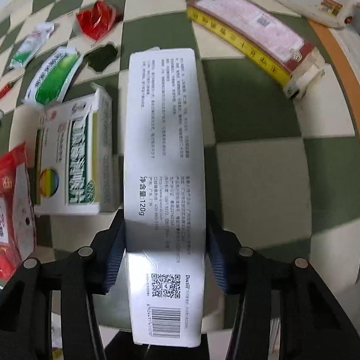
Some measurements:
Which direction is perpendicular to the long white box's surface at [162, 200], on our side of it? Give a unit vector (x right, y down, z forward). (-0.08, -0.08, -0.99)
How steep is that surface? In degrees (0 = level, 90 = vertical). 2 deg
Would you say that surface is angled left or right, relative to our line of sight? left
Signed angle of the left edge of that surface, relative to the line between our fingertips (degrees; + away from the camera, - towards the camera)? 9
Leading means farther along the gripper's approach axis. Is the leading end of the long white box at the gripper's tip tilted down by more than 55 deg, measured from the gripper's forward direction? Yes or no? no
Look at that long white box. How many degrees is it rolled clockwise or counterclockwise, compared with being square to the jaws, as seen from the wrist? counterclockwise by 1 deg
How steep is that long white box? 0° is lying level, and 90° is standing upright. 1 deg
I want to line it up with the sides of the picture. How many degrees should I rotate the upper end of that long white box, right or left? turn it right by 1 deg
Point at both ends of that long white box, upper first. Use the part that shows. [163, 48] and [166, 348]
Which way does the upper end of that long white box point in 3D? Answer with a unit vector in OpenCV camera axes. (-0.02, -1.00, 0.09)
